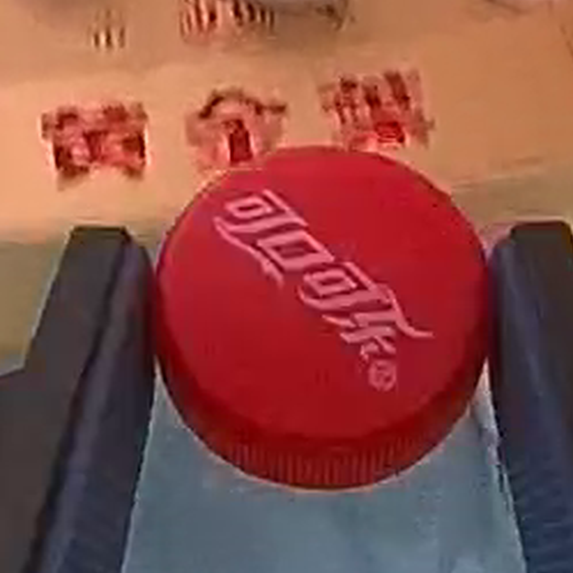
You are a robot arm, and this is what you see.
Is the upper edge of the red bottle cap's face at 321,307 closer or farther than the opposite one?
Farther
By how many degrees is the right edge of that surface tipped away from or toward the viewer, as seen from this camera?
Away by 2°
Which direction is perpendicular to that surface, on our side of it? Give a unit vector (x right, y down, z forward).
[0.01, -0.37, -0.93]
